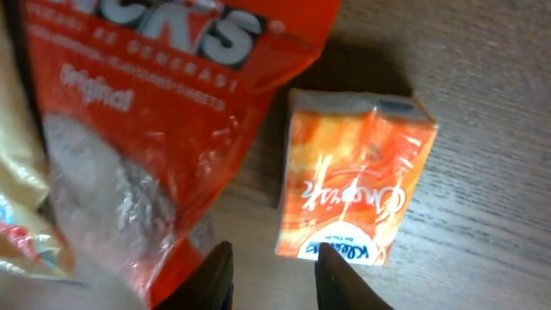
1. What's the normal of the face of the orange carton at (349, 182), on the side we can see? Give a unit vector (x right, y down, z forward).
x=-0.04, y=0.49, z=-0.87
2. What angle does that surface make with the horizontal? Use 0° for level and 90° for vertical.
5°
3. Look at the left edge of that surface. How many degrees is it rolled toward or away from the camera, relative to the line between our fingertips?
2° away
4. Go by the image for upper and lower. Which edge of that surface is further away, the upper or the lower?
lower
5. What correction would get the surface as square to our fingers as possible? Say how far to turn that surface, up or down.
turn it 5° up
